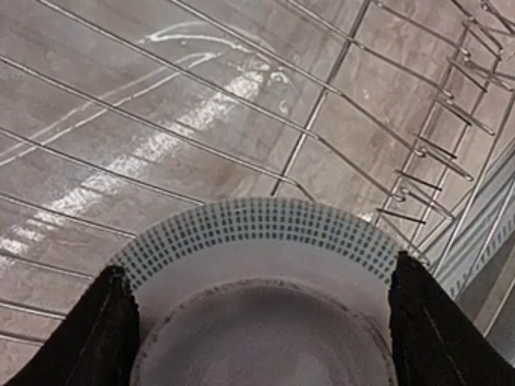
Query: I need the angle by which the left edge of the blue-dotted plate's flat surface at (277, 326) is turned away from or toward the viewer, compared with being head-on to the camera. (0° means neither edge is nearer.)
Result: 5° toward
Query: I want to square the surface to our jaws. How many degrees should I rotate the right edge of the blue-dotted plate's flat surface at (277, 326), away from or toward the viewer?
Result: turn it 4° toward the viewer
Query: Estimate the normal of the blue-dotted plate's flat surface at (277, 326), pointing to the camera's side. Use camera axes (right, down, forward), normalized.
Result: [0.05, -0.31, -0.95]
